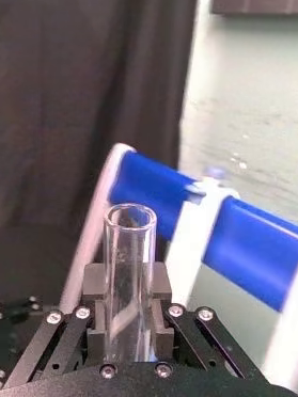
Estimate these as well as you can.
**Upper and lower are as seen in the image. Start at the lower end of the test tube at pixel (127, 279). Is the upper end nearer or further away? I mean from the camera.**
nearer

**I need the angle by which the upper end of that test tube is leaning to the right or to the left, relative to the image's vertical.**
0 deg

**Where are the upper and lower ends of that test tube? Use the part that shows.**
(127, 204) and (127, 362)

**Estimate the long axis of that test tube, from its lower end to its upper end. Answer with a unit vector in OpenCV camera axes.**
[0.01, -0.96, -0.29]

